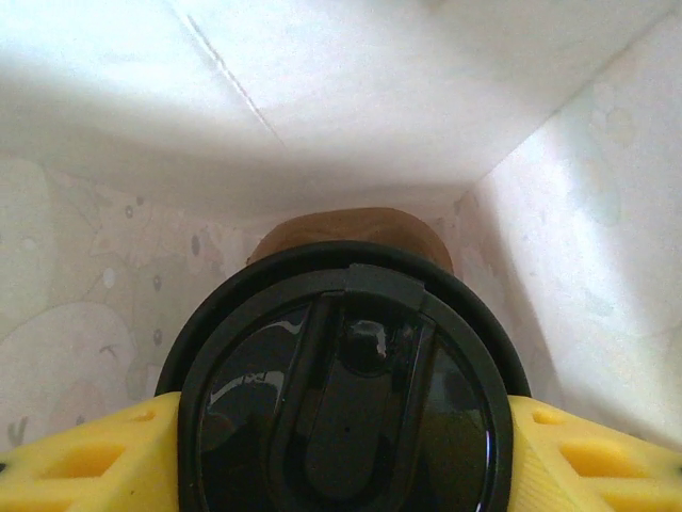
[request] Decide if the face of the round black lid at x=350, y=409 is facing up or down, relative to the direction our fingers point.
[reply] up
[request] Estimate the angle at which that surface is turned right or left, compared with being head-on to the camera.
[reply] right by 1 degree
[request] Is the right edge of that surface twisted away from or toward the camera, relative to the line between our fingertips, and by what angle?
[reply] away by 1 degree
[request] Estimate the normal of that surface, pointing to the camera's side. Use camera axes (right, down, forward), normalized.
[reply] x=0.00, y=-0.19, z=-0.98
